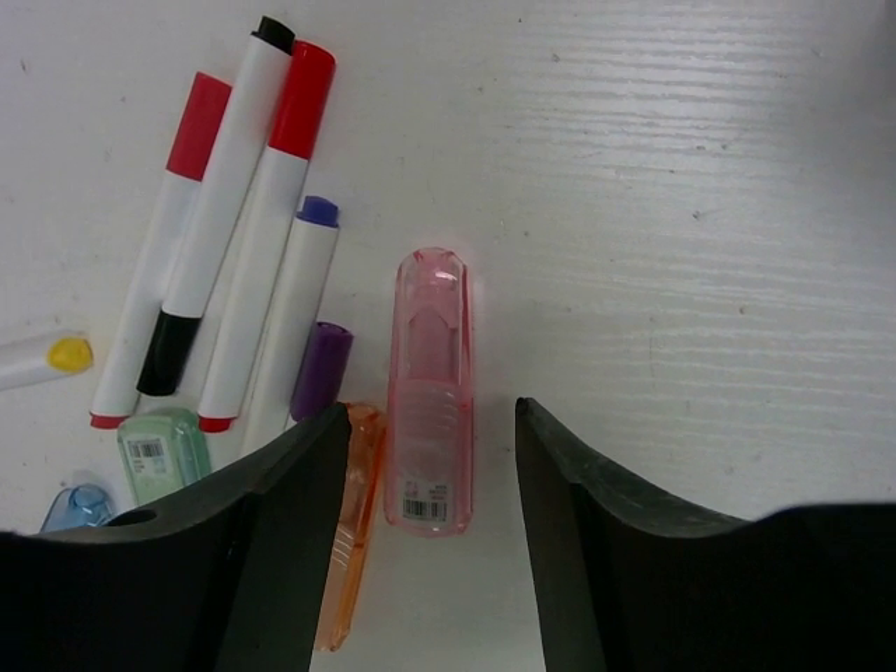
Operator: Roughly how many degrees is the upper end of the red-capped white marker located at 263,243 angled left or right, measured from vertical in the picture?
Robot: 15° right
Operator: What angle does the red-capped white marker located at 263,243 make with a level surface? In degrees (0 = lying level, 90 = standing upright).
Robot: 1°
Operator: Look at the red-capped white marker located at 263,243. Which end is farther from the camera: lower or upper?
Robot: The lower end
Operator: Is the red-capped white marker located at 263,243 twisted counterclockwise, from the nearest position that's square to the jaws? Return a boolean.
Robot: False
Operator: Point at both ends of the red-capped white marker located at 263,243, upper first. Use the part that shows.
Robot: 317,46 and 213,432
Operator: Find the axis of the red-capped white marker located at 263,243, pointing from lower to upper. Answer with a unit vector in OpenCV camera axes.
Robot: [0.33, -0.92, -0.21]
